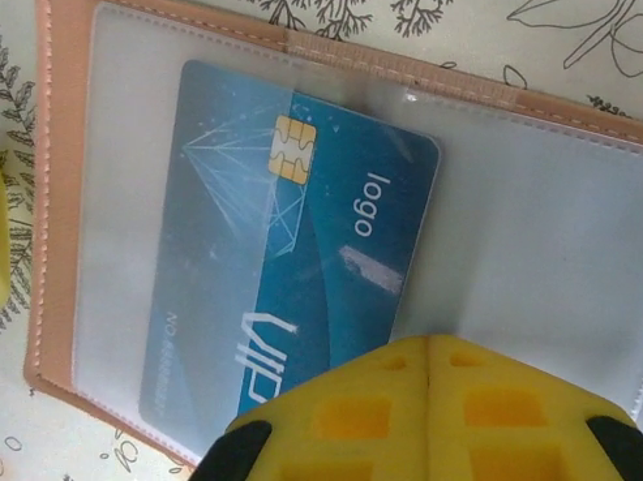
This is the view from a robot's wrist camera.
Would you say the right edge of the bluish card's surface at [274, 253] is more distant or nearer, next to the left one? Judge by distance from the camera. nearer
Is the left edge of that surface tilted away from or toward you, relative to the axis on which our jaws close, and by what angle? away by 20°
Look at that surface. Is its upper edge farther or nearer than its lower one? nearer
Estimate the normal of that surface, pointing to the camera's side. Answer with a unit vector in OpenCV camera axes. (-0.51, 0.27, -0.81)
